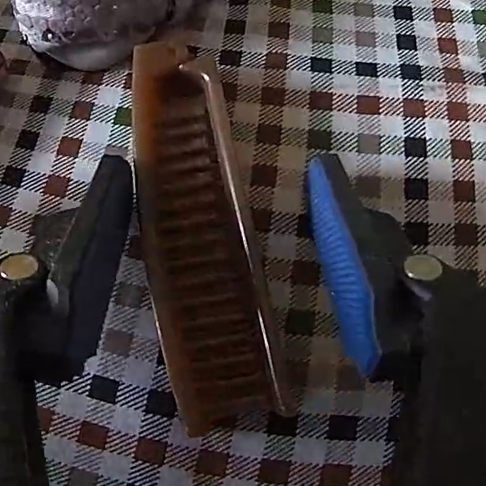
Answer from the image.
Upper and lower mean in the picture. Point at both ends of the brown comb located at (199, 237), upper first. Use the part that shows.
(164, 40) and (238, 428)
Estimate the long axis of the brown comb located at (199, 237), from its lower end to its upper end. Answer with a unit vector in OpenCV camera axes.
(-0.21, -0.94, 0.26)
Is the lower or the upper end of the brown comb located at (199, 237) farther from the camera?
the upper end
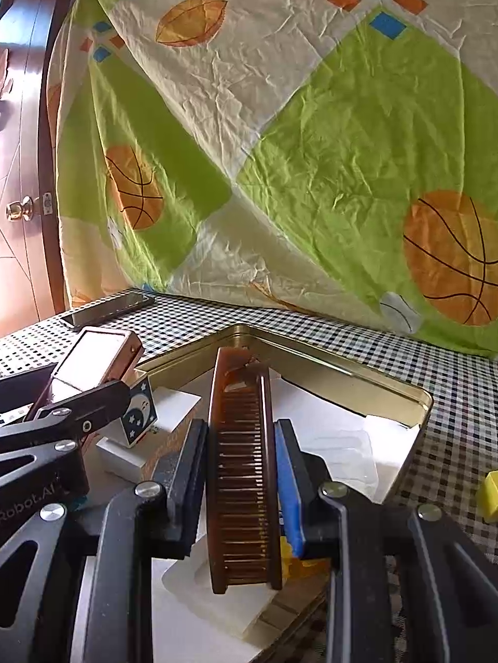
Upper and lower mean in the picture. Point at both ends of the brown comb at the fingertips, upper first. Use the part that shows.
(240, 346) and (244, 593)
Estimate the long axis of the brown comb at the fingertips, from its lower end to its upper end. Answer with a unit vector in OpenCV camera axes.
(-0.03, -0.74, 0.68)
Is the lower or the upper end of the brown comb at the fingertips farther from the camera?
the upper end
